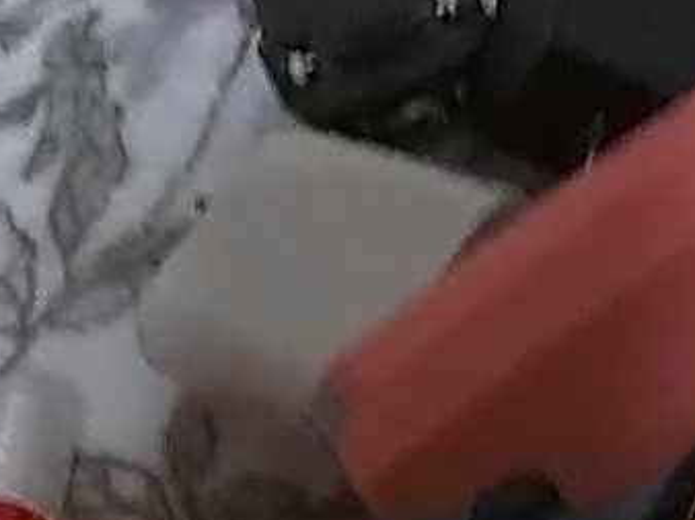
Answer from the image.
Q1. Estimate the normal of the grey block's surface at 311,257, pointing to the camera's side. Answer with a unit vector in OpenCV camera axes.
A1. x=-0.40, y=-0.59, z=-0.70

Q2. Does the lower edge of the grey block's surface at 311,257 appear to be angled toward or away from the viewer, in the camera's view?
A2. toward the viewer

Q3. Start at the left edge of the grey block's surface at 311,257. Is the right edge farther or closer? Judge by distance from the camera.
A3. closer

